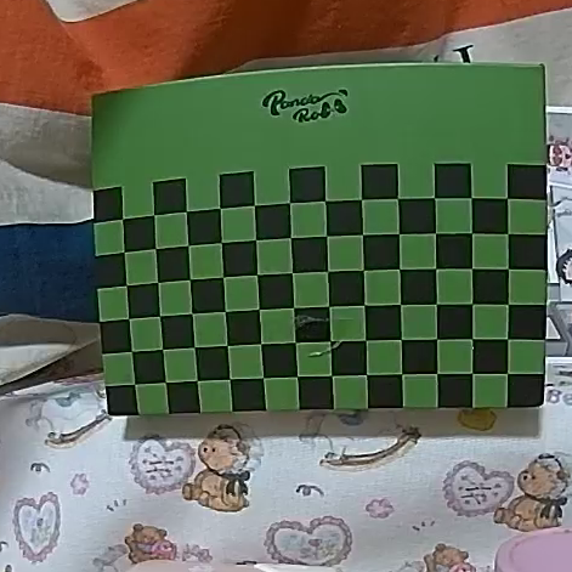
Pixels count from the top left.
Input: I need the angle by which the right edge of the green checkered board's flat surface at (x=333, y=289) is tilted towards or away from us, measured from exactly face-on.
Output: 6 degrees towards.
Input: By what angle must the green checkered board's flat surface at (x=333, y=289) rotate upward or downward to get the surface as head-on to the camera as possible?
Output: Turn it 4 degrees up.
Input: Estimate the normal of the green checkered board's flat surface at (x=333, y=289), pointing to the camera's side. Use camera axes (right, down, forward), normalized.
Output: x=-0.17, y=0.07, z=-0.98
